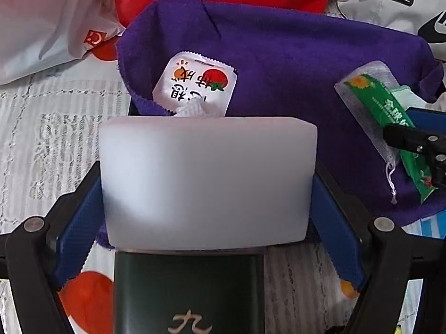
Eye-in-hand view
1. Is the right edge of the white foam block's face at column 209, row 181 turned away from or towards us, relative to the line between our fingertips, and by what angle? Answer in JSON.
{"direction": "away", "degrees": 3}
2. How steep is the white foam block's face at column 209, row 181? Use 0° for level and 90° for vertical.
32°
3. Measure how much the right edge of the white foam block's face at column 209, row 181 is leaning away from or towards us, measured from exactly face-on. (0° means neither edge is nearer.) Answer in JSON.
{"direction": "away", "degrees": 4}
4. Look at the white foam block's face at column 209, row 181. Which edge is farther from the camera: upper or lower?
Lower
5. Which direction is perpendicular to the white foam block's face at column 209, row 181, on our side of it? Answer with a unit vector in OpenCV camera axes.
x=0.11, y=0.26, z=-0.96
